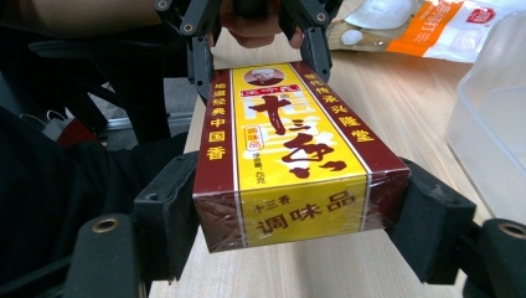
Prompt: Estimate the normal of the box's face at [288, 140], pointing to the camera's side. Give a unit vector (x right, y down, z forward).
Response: x=-0.05, y=-0.80, z=-0.60

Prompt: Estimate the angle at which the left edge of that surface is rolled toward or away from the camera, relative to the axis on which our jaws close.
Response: 4 degrees away from the camera

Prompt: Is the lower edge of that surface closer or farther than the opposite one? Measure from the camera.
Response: closer

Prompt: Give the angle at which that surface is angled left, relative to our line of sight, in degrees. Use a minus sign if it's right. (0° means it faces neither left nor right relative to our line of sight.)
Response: 0

